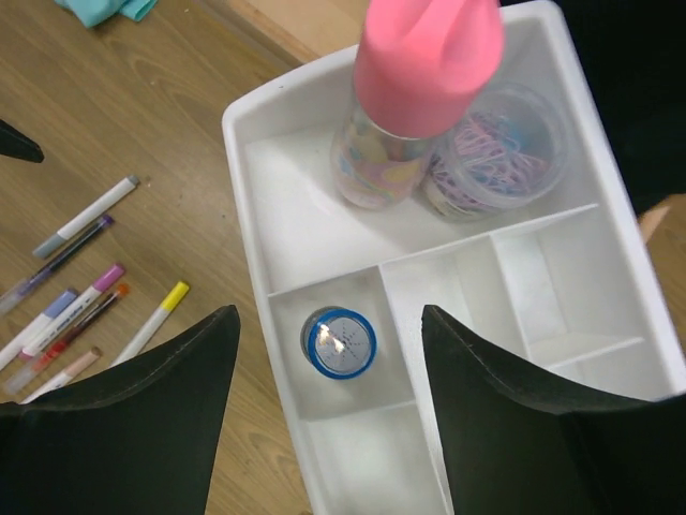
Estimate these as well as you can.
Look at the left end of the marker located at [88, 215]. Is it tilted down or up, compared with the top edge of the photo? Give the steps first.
Ends: left [35, 256]; right [136, 177]
Result: down

